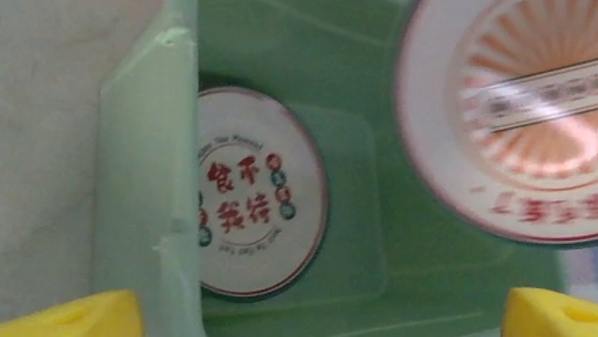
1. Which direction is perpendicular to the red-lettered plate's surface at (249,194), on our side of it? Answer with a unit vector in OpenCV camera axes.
[0.60, -0.23, -0.77]
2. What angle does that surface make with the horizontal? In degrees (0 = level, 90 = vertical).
2°
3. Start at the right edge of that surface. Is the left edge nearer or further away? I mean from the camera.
Nearer
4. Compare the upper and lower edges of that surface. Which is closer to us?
Lower
